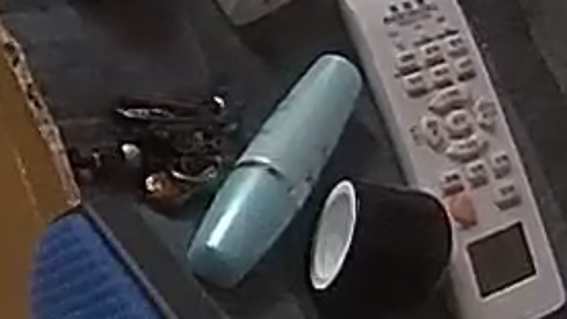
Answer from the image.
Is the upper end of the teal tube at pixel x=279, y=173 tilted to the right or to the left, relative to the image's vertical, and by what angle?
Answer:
32 degrees right
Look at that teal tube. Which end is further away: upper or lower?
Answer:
Upper
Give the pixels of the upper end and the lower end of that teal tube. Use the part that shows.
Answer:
x=348, y=58 and x=206, y=284
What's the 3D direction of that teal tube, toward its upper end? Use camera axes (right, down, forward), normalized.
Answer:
x=0.46, y=-0.70, z=0.55
